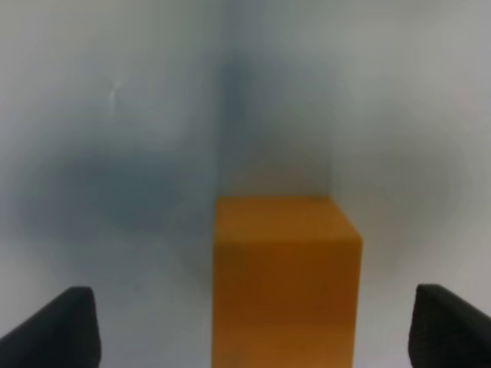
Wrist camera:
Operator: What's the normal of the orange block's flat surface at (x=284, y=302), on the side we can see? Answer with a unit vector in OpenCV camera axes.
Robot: (0.06, 0.22, -0.97)
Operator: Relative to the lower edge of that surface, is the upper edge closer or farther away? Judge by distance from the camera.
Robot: Closer
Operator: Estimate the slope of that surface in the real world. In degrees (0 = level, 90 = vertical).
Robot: 3 deg
